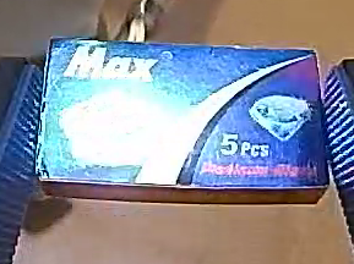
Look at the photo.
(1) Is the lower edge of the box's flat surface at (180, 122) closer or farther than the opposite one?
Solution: Closer
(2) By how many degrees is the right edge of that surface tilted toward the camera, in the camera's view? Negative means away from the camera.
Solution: -5
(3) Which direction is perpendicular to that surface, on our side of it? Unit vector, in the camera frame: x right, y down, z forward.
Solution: x=0.09, y=-0.33, z=-0.94
